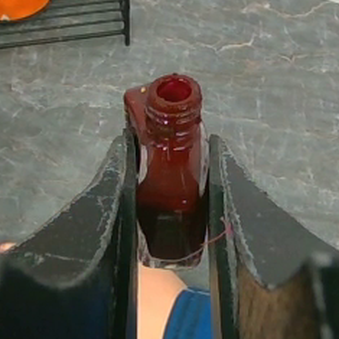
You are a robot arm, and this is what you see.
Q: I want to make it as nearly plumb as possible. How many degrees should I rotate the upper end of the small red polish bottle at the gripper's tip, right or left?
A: turn it right by 12°
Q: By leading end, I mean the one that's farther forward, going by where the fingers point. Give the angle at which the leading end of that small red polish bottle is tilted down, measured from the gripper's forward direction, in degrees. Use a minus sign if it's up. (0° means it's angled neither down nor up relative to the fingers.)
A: -53
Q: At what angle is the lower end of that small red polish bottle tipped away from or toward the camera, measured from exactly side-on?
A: away from the camera by 23°
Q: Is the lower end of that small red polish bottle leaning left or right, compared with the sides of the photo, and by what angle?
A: right by 4°
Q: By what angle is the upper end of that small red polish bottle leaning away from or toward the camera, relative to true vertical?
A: away from the camera by 37°
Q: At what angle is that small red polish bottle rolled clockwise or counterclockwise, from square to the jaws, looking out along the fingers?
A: counterclockwise by 3°
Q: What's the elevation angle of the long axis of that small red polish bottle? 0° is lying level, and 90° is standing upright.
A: 52°
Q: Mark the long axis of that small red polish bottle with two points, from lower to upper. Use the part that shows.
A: [176, 268] and [164, 74]
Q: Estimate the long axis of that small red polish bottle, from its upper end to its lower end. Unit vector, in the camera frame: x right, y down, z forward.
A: [0.06, 0.92, 0.38]
